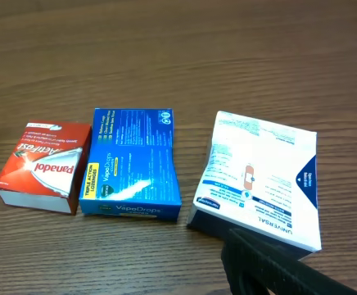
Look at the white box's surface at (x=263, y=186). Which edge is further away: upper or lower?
upper

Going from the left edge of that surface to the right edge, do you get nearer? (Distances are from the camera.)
no

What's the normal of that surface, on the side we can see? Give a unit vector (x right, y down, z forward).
(0.17, -0.63, -0.75)

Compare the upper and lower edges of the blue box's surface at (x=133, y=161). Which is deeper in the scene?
upper

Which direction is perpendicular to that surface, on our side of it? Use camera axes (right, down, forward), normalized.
(0.16, -0.63, -0.76)

